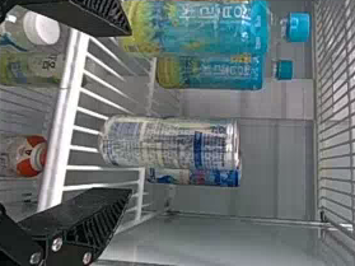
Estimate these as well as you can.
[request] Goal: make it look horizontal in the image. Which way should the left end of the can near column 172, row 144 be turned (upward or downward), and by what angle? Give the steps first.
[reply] Ends: left column 98, row 140; right column 240, row 147
Result: turn it 3 deg down
